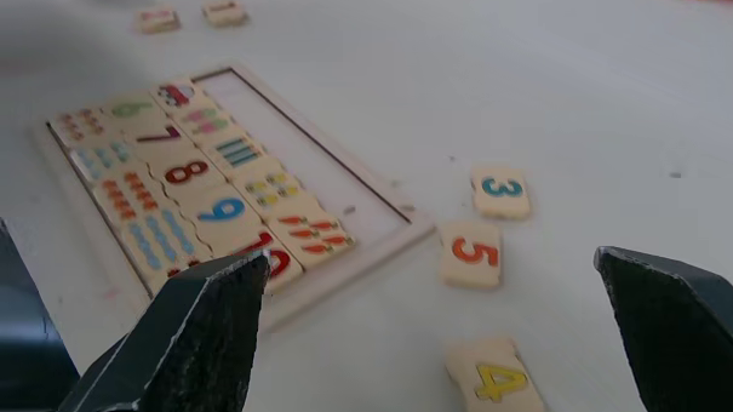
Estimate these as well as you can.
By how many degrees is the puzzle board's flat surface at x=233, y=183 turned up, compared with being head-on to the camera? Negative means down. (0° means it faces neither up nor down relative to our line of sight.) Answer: 50
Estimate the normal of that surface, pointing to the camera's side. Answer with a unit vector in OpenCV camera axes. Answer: x=0.06, y=-0.73, z=-0.68
